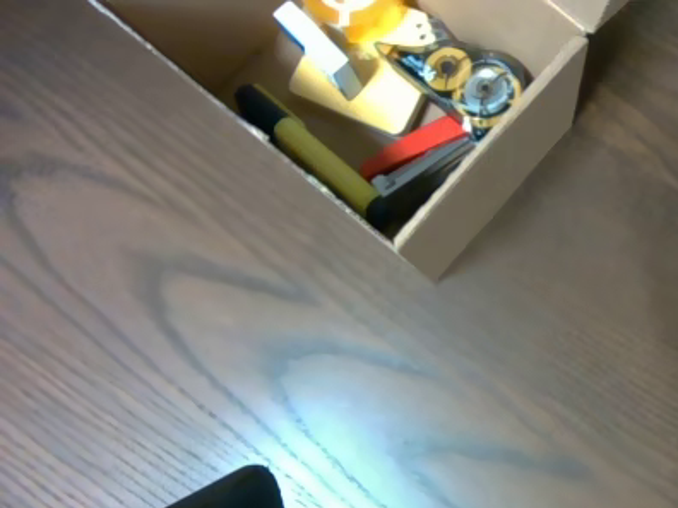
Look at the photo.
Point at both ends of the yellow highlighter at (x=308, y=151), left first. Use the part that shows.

(x=238, y=88) and (x=371, y=206)

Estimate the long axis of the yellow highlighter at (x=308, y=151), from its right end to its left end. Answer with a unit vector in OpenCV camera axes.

[-0.65, -0.62, 0.44]

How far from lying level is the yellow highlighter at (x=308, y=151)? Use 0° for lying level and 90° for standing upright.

5 degrees

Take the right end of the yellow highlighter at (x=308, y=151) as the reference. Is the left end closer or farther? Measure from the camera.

Farther

